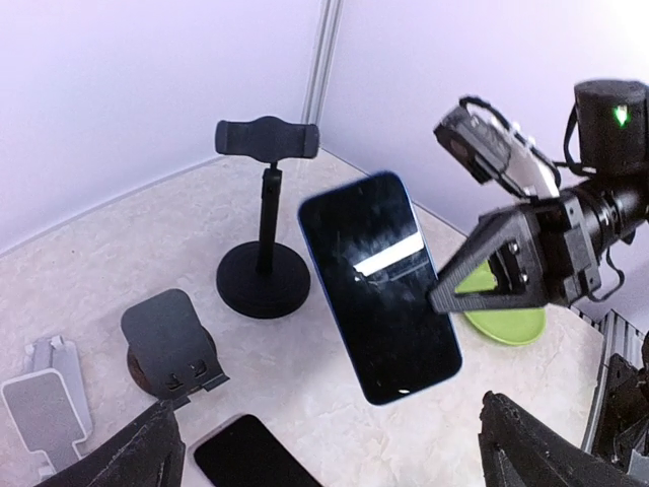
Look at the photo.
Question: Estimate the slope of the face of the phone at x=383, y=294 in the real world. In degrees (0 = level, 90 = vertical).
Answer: 49°

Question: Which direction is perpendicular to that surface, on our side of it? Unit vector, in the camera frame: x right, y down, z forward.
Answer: x=0.01, y=0.01, z=-1.00

